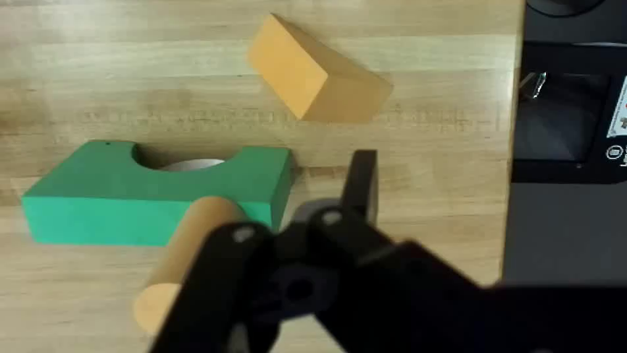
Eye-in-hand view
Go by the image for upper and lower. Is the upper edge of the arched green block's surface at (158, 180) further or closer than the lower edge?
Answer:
Further
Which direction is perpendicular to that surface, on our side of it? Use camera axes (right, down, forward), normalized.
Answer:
[-0.03, -0.85, -0.52]
